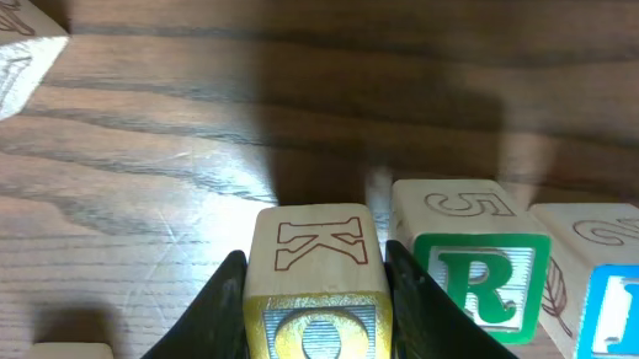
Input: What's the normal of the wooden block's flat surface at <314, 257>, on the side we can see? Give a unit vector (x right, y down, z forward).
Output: [-0.06, -0.83, -0.55]
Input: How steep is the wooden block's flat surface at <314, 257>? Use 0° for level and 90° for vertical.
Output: 79°
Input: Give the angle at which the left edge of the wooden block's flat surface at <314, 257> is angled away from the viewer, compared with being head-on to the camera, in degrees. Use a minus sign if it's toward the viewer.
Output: 5
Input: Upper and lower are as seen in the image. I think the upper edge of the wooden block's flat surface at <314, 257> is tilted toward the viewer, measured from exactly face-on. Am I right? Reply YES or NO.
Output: NO
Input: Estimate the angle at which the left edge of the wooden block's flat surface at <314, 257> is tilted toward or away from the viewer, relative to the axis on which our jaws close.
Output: Away by 5°
